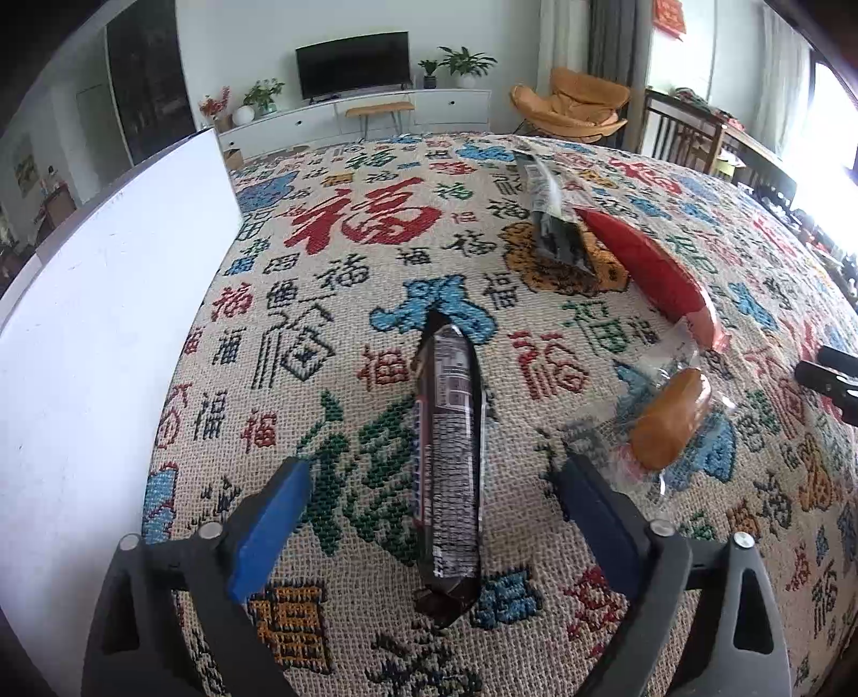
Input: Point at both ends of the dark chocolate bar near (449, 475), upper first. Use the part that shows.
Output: (448, 321) and (447, 625)
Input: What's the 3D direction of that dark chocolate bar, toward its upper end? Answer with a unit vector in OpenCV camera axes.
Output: (0.03, -0.78, 0.62)
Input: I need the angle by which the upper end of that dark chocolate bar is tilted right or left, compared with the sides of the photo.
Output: 0 degrees
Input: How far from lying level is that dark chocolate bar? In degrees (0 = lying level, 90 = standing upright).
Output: 2 degrees
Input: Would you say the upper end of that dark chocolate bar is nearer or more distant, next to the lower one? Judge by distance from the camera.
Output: More distant
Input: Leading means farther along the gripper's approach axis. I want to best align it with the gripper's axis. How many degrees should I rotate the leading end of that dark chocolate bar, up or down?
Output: Turn it down by 40 degrees
